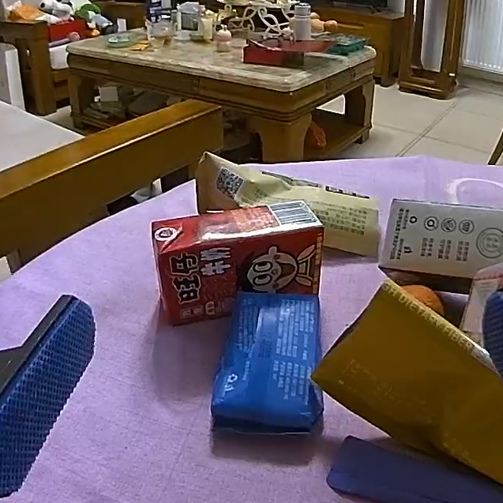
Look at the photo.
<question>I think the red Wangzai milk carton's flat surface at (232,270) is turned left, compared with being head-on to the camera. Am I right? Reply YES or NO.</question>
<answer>NO</answer>
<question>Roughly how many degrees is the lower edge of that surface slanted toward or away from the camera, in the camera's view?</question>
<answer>away from the camera by 29°</answer>
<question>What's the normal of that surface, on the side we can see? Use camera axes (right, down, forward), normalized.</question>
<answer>x=0.17, y=0.45, z=-0.88</answer>
